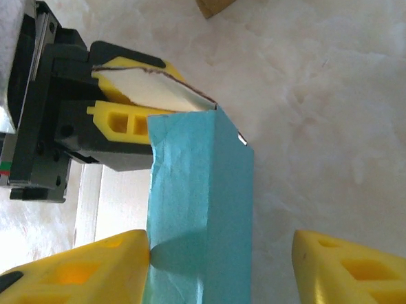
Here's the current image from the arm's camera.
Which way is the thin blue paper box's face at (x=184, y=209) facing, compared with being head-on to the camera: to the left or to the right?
to the left
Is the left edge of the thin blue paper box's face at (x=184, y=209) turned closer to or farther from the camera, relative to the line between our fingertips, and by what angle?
18° farther from the camera
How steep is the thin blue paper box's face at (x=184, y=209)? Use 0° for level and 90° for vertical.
7°
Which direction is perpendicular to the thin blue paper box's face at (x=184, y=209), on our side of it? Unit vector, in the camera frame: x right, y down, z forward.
[-0.37, -0.19, -0.91]
